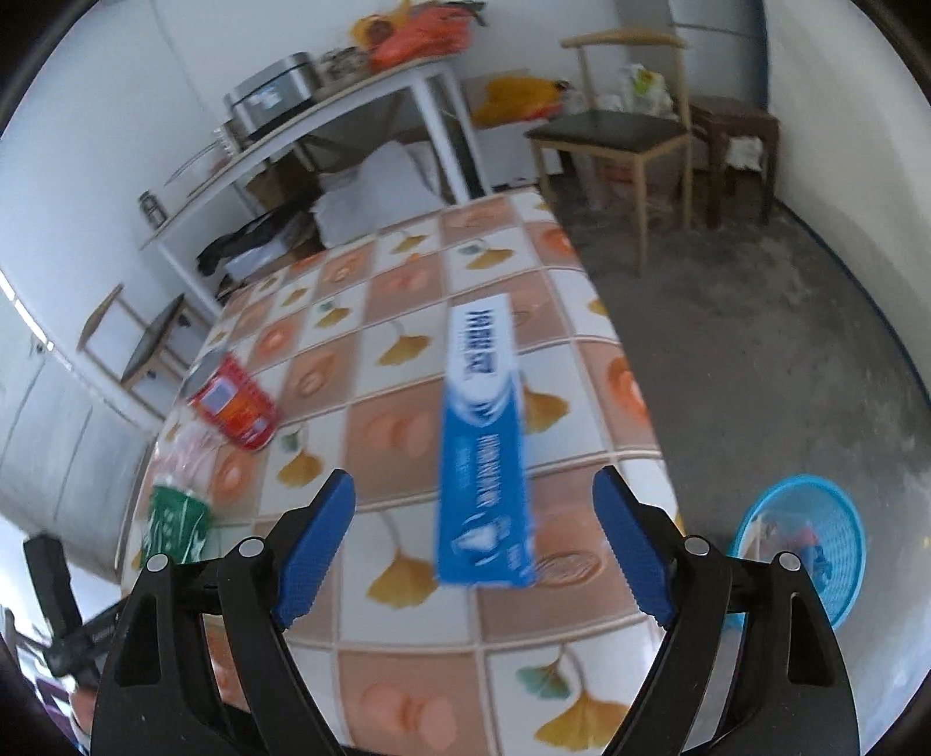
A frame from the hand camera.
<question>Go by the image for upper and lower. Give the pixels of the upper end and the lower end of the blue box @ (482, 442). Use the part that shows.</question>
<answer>(480, 294) and (483, 589)</answer>
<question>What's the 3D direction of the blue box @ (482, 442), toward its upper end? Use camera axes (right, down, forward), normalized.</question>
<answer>[0.02, -0.77, 0.63]</answer>
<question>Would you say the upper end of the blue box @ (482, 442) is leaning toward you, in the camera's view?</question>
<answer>No</answer>
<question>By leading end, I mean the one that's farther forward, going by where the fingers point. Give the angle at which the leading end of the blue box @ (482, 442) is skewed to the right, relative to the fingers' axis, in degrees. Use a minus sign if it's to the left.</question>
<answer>0</answer>
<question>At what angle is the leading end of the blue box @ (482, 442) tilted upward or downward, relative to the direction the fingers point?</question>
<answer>Upward by 37 deg</answer>
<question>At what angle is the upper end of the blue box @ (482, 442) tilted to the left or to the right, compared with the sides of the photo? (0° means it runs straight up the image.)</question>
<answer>To the left by 1 deg</answer>
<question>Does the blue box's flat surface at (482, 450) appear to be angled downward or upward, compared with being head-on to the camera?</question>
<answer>Upward</answer>
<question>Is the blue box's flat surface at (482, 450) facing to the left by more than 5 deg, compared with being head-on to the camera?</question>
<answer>Yes</answer>
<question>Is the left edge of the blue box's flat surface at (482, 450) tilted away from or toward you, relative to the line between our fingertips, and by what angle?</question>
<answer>Away from me by 19 deg</answer>
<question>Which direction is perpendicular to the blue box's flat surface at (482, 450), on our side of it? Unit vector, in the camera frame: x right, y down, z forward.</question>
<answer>[-0.35, -0.60, -0.72]</answer>
